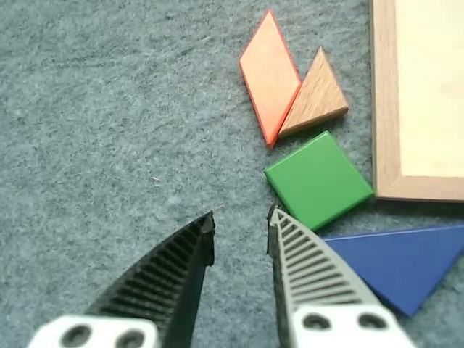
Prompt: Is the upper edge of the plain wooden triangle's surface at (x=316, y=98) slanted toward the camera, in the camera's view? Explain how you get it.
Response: Normal (right, down, forward): [-0.21, -0.22, -0.95]
Result: no

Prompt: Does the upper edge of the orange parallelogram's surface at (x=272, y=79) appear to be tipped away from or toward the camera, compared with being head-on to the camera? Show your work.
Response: Normal (right, down, forward): [-0.22, -0.22, -0.95]
Result: away from the camera

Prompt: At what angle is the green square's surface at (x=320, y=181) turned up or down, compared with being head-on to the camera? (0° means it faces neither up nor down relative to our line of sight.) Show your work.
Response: Normal (right, down, forward): [-0.21, -0.22, -0.95]
Result: up by 11 degrees

